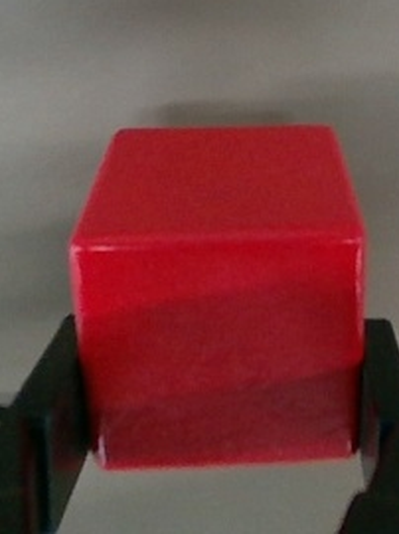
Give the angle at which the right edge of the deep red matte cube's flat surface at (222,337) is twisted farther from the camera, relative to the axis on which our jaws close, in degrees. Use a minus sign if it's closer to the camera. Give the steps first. Normal (right, down, forward): x=-0.05, y=0.48, z=-0.88
Line between the fingertips: x=0.99, y=-0.01, z=-0.10
Result: 2
